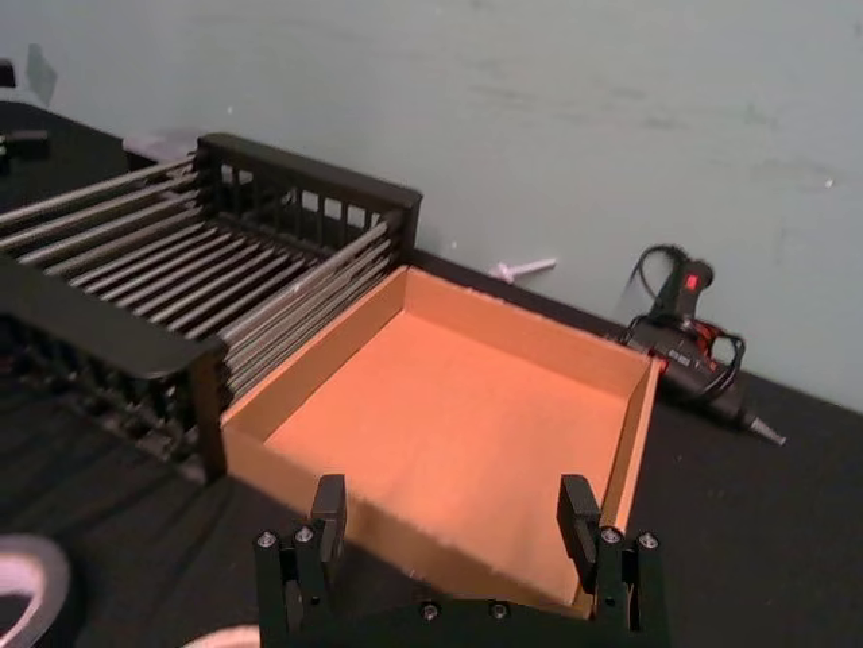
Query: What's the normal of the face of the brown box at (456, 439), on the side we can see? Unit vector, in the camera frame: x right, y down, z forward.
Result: (0.13, -0.81, -0.57)
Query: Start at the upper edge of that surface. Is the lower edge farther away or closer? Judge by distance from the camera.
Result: Closer
